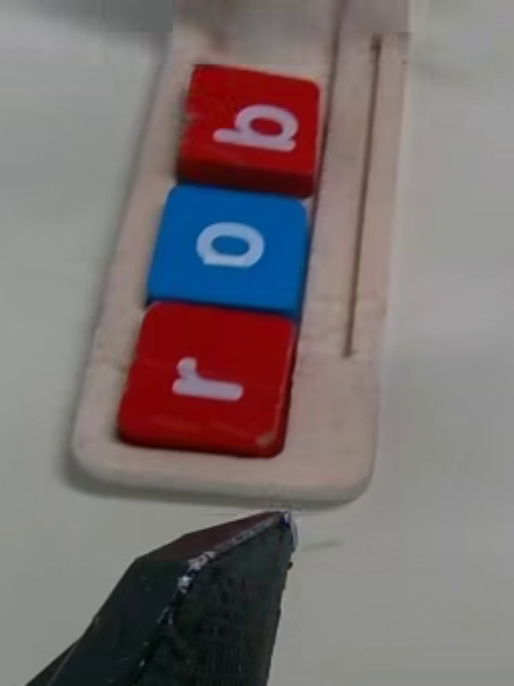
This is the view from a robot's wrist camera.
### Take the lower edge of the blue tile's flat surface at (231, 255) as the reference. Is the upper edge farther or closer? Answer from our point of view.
Farther.

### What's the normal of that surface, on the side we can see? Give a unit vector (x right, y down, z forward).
x=-0.04, y=-0.53, z=-0.85

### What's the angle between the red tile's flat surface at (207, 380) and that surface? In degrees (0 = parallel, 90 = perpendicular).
1°.

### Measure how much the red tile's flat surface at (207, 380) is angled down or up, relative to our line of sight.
Up by 30°.

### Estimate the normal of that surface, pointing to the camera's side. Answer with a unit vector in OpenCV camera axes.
x=-0.02, y=-0.54, z=-0.84

